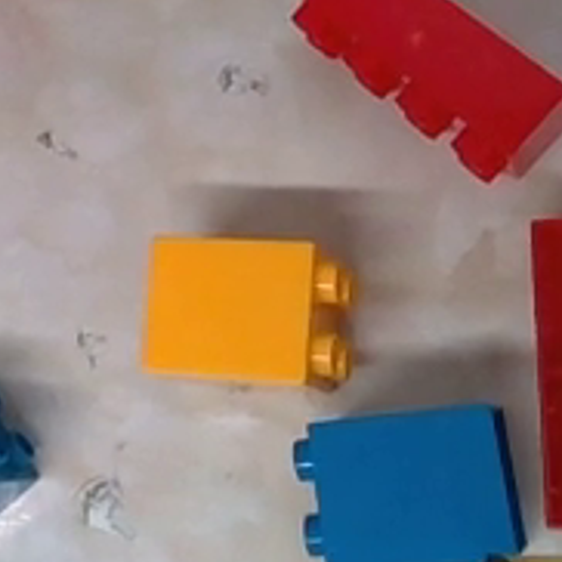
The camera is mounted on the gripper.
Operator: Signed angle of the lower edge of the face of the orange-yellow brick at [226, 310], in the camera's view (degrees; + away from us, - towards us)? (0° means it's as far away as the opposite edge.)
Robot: -6
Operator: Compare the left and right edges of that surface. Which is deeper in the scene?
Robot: The left edge
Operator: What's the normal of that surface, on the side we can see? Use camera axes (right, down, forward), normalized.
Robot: (-0.23, -0.13, -0.97)
